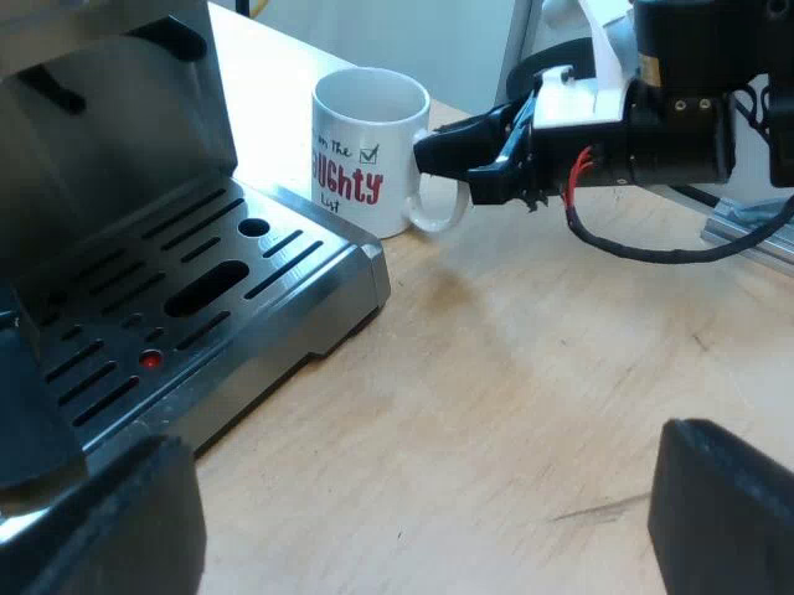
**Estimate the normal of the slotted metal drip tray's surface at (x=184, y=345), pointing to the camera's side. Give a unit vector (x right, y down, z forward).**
(0.09, -0.73, -0.68)

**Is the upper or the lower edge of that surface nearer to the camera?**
Lower.

